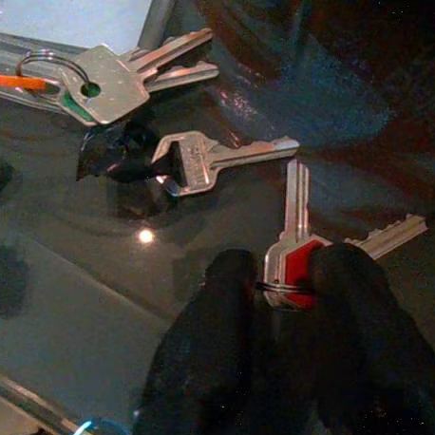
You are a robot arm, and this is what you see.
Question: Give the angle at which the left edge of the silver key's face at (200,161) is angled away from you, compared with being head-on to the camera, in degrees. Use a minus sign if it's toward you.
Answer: -7

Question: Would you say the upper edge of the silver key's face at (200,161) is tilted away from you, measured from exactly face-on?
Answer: yes

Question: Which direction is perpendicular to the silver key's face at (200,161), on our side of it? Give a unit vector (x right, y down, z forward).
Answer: [0.15, -0.35, -0.93]

